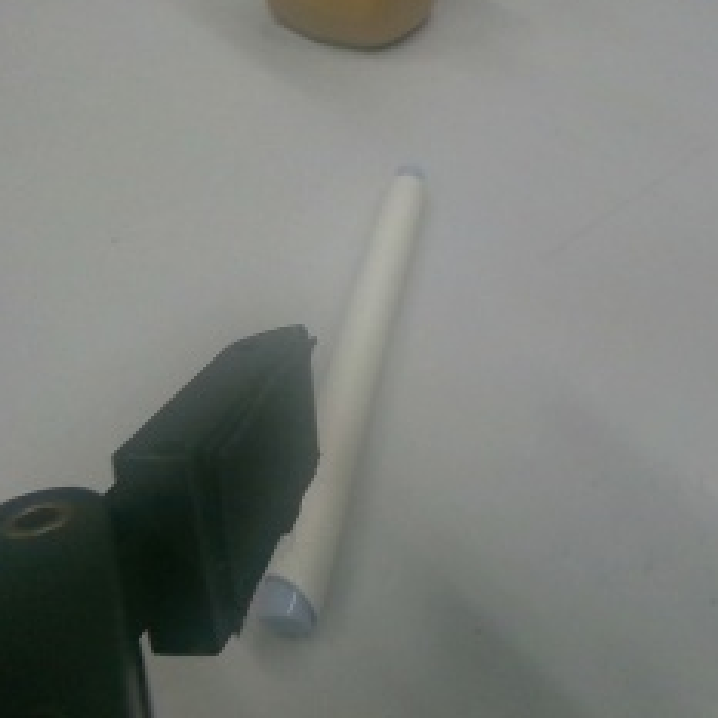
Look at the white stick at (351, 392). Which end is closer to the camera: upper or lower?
Lower.
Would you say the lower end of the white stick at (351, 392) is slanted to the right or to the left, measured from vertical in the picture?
Left.
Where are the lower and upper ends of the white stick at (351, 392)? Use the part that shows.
(291, 634) and (408, 168)
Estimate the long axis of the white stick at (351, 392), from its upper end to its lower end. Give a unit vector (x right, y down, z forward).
[-0.19, 0.78, -0.60]
